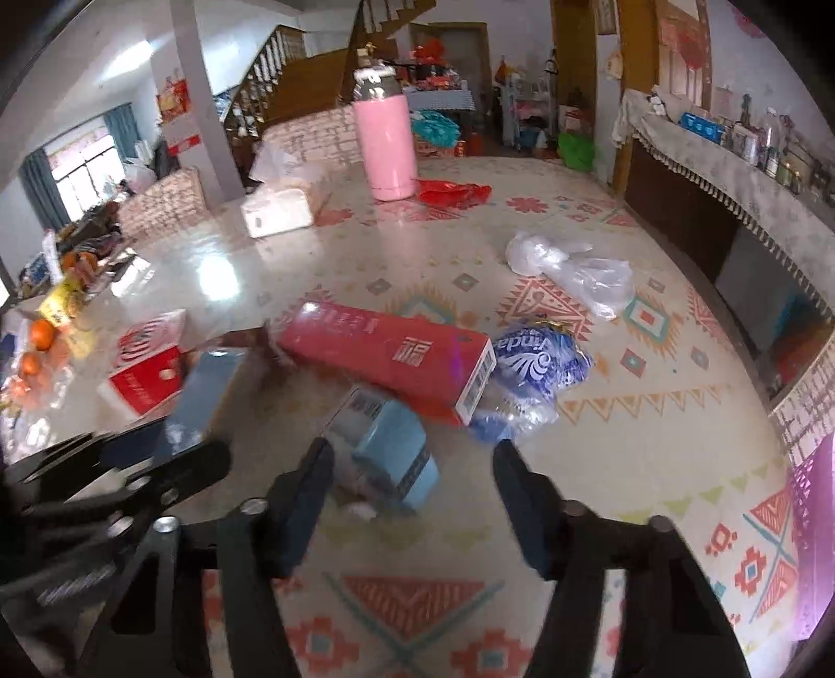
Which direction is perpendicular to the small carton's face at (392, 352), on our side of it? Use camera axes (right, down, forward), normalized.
x=-0.32, y=-0.61, z=-0.72
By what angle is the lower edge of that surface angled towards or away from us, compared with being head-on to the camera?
39° towards us
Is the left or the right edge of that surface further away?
the left edge
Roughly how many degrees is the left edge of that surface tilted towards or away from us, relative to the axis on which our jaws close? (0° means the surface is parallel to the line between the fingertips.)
20° away from us
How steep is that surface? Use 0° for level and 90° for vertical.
13°
